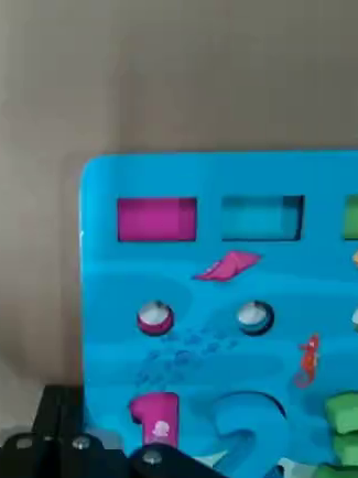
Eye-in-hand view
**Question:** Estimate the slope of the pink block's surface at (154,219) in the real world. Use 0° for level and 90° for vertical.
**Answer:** 0°

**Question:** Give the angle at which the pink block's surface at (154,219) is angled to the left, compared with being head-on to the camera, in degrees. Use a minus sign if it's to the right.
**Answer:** -6

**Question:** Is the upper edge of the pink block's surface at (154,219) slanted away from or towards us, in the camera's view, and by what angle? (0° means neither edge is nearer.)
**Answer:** Towards by 6°

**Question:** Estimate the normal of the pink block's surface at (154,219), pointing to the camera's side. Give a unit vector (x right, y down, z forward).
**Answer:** (0.16, 0.14, -0.98)

